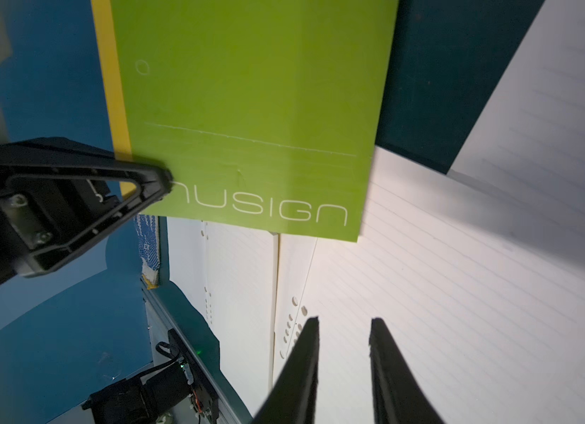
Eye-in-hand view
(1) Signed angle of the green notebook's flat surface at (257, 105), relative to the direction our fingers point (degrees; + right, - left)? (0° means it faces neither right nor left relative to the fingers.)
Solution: 2
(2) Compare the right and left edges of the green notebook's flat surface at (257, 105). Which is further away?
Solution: left
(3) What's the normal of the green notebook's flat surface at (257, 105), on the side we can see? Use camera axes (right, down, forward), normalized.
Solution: x=-0.14, y=0.37, z=-0.92
